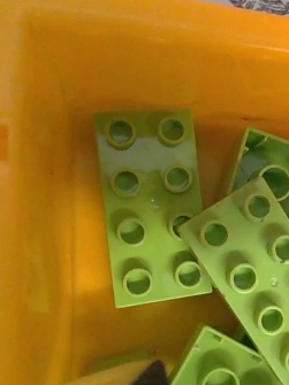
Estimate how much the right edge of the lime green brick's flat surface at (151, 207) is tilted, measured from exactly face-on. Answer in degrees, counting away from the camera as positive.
3
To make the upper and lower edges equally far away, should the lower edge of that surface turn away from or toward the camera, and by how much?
Turn it away from the camera by 2 deg.
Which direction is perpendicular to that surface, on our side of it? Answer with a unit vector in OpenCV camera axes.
(0.03, -0.06, -1.00)
